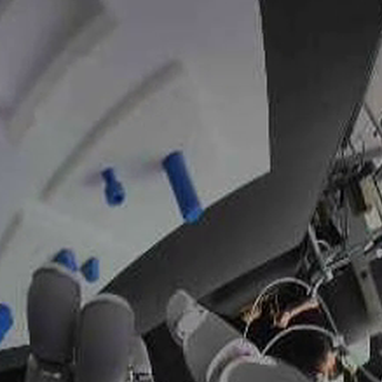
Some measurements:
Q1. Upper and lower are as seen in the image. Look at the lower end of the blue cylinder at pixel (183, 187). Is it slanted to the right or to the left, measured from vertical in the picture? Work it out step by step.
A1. Ends: lower (195, 221); upper (170, 153)
Result: right

